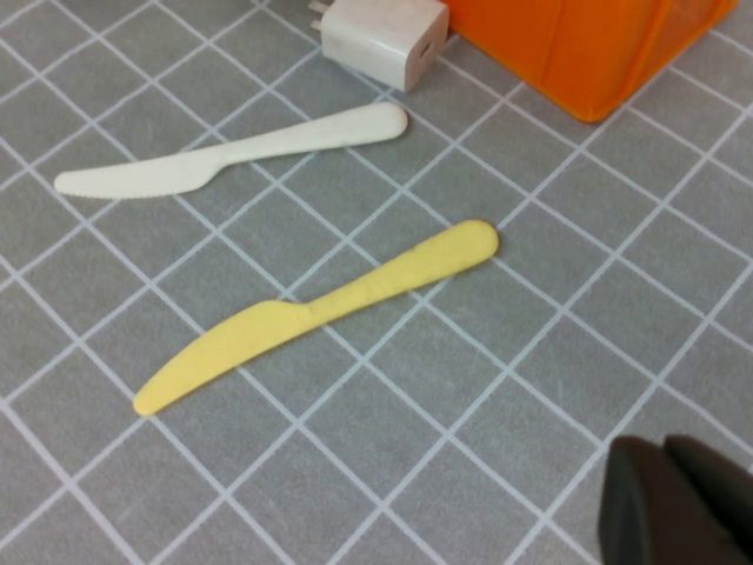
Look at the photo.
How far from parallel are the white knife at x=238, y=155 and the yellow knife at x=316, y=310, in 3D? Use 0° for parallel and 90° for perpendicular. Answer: 9 degrees
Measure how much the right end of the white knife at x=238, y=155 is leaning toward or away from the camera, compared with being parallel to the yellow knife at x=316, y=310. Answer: 6 degrees toward
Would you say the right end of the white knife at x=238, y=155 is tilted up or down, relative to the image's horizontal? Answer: up
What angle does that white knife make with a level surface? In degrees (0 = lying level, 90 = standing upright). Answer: 1 degree
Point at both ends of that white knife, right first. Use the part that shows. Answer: x=405, y=112 and x=59, y=199
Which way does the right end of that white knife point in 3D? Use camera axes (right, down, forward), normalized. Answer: [0.96, -0.27, 0.11]
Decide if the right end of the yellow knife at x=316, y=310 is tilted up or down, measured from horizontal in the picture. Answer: up
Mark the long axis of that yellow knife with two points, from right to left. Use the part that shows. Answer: x=496, y=232 and x=126, y=391
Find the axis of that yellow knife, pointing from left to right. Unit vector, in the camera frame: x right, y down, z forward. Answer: [0.90, -0.39, 0.18]
